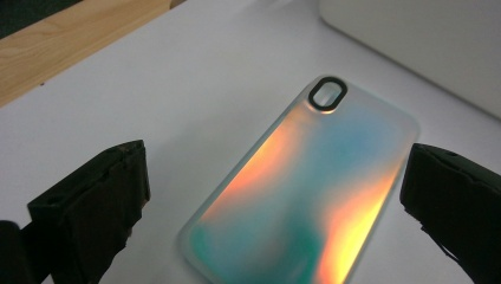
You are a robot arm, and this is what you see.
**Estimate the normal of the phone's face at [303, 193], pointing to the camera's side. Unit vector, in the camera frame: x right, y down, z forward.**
x=0.06, y=-0.49, z=-0.87

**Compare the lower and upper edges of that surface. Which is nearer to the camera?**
Lower

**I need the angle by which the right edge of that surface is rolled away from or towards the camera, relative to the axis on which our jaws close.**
3° away

